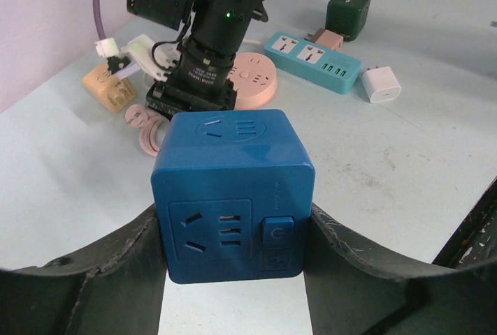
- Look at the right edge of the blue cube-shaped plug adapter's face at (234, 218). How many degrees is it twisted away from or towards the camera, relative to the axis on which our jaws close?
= Away by 3 deg
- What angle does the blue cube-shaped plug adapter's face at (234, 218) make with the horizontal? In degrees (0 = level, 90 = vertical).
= 55 deg
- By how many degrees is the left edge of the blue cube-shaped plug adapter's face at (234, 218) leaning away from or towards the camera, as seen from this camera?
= Towards by 3 deg
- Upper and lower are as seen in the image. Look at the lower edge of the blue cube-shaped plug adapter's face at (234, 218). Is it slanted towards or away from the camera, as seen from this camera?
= Away
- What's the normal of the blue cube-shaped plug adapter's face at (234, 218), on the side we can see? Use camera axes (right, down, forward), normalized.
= [0.08, 0.42, -0.90]
